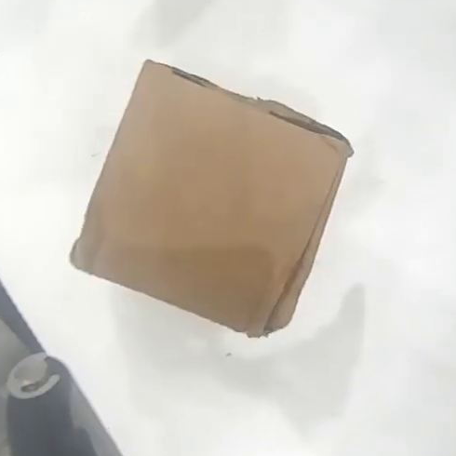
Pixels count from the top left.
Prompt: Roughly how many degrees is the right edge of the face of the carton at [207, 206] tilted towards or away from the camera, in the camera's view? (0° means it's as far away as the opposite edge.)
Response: Towards the camera by 7°

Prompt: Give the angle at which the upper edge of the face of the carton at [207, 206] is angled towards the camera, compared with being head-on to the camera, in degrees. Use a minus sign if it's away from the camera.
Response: -6

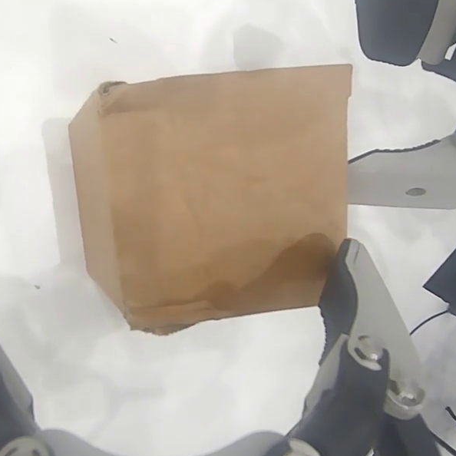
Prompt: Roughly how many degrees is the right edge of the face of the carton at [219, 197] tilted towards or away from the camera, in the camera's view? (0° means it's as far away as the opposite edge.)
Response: Away from the camera by 18°

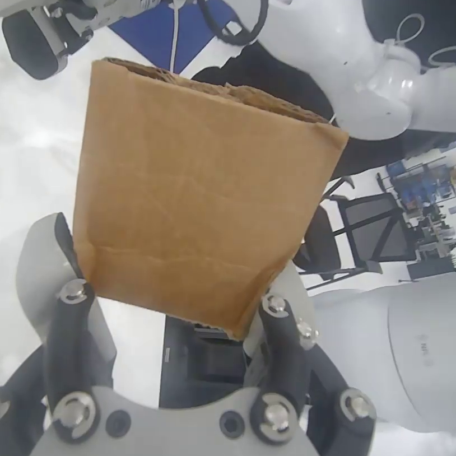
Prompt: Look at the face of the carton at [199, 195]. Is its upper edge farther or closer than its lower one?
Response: Closer

